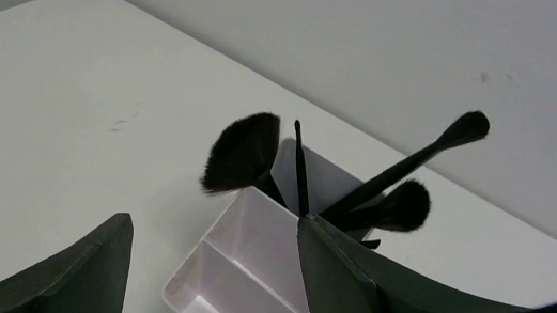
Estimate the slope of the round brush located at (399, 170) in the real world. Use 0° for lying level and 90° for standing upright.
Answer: 55°
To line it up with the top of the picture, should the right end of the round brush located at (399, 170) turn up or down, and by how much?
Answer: turn it 32° down
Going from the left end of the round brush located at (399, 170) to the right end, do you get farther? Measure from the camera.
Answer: no
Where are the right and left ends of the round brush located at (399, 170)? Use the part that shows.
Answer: (486, 117) and (323, 218)
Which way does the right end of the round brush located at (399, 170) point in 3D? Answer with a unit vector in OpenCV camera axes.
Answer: [0.71, -0.55, -0.44]
